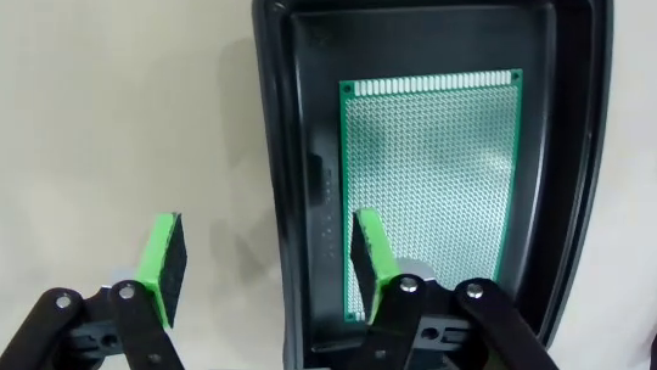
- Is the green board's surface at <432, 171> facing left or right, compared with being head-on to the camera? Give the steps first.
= Normal (right, down, forward): [0.13, 0.44, -0.89]
Result: Right.
